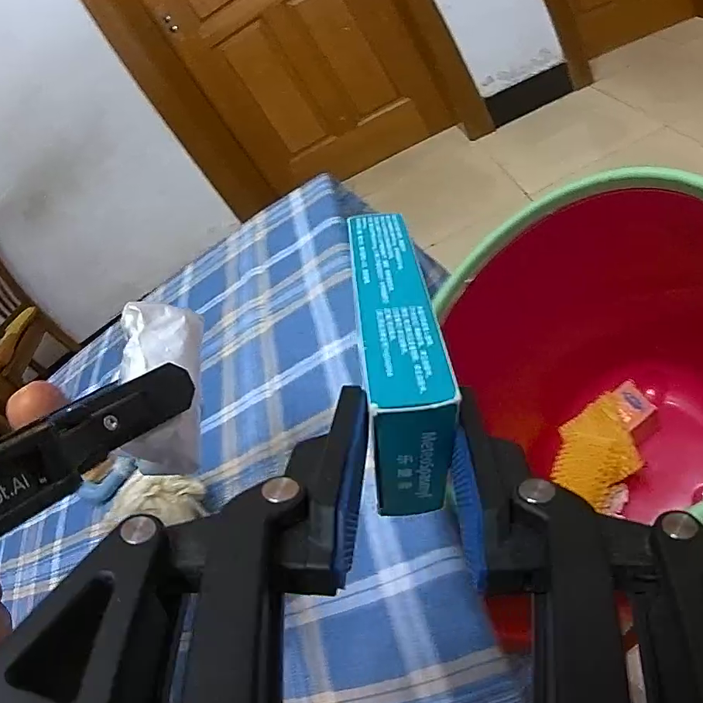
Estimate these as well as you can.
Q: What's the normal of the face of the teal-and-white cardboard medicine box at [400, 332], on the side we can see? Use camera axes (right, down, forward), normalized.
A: (-0.08, -0.74, -0.67)
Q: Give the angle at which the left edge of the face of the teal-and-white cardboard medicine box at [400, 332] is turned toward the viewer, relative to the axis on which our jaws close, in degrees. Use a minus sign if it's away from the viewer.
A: -1
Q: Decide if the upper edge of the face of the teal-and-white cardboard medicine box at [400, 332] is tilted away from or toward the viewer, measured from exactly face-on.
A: Away
